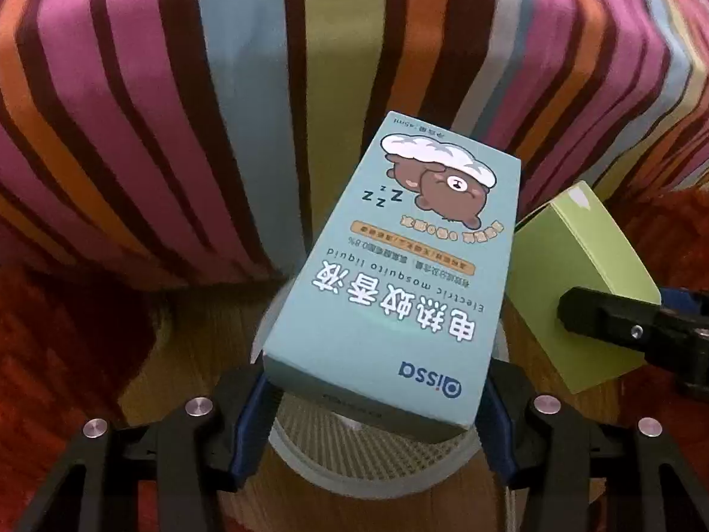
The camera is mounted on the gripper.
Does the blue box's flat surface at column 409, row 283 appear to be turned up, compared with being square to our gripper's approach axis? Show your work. Normal (right, down, forward): [0.04, -0.45, -0.89]
Fingers: [0.03, -0.31, 0.95]
Result: yes
